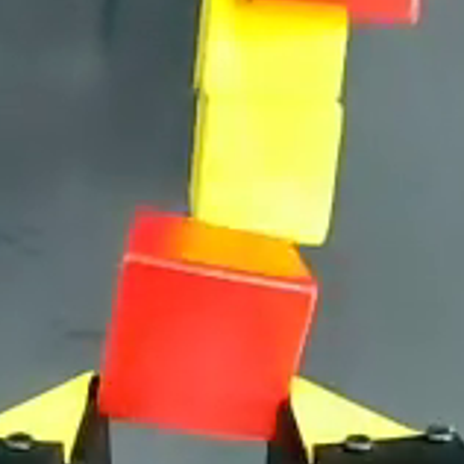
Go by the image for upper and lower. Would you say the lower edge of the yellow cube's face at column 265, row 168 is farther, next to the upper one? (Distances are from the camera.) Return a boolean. True
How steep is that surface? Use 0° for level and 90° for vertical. 2 degrees
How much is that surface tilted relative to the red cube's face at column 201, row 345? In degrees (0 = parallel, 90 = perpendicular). 4 degrees
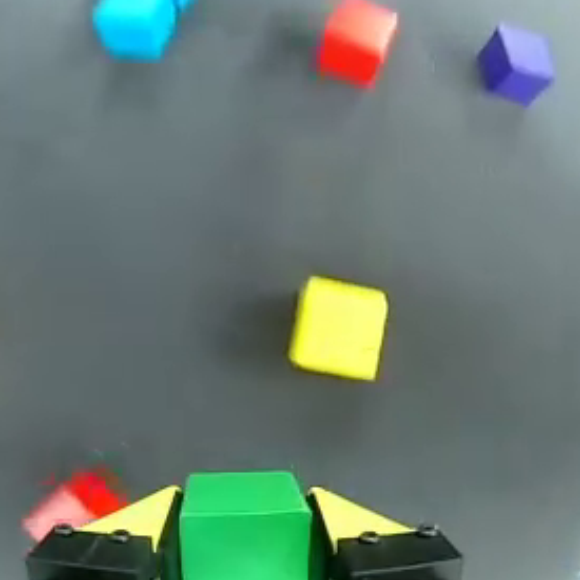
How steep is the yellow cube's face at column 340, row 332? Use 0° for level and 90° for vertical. 2 degrees
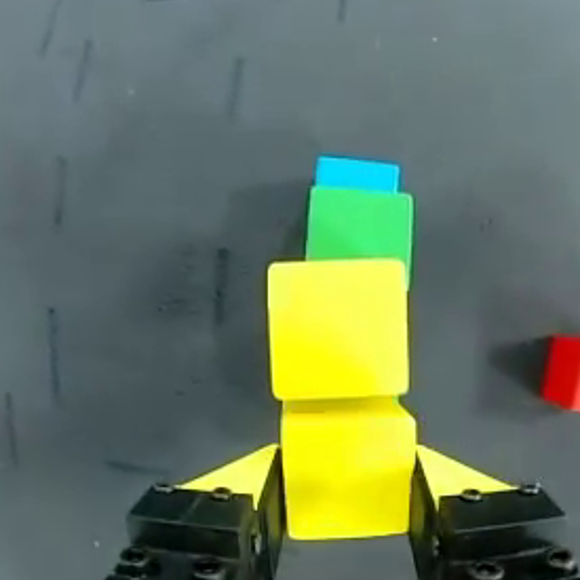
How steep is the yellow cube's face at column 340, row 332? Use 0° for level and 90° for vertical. 1 degree
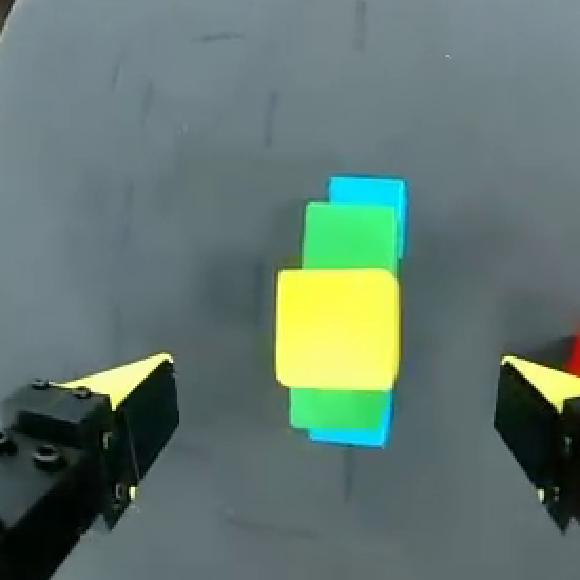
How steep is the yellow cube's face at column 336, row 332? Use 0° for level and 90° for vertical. 6 degrees
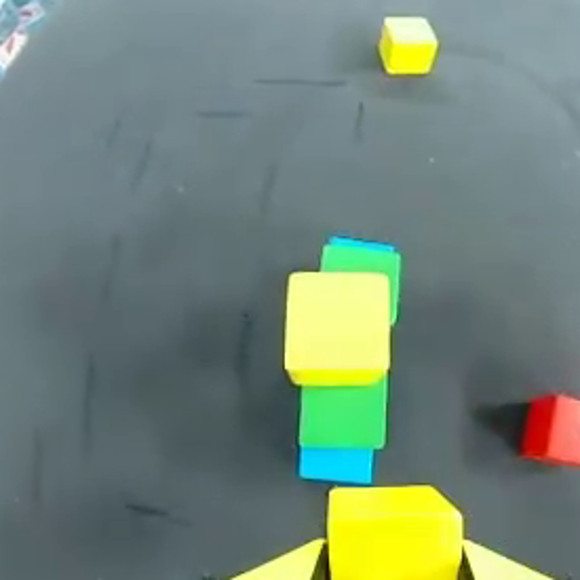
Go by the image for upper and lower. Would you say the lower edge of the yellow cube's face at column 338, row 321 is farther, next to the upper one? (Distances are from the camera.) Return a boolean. False
